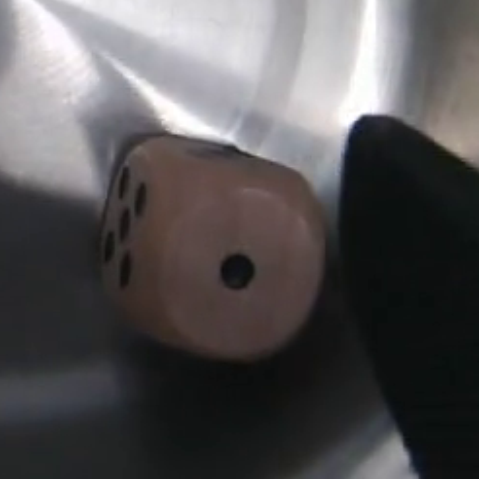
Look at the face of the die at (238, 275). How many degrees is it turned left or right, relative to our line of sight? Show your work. Normal (right, down, forward): (0.27, 0.13, -0.95)
Result: 16 degrees right.
